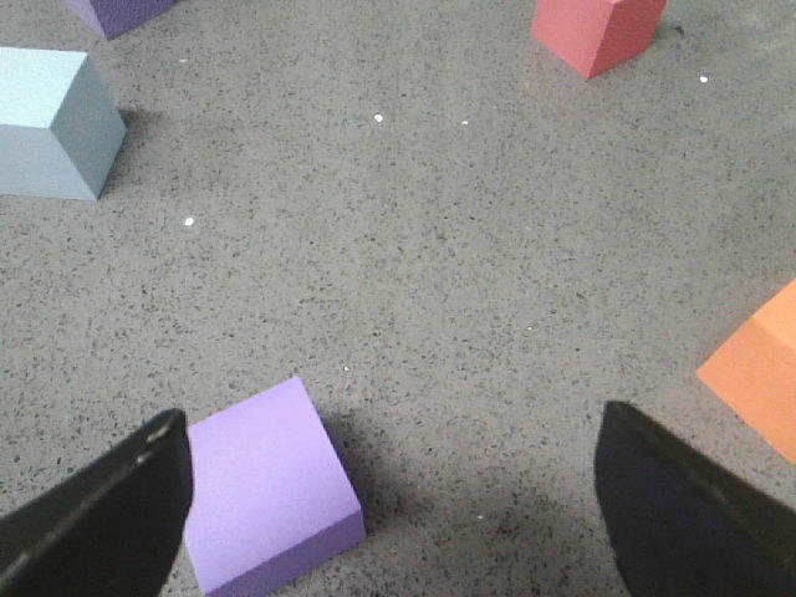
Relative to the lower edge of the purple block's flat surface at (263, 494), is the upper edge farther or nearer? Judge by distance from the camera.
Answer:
Farther.
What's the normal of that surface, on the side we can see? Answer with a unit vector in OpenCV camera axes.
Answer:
(0.03, -0.49, -0.87)
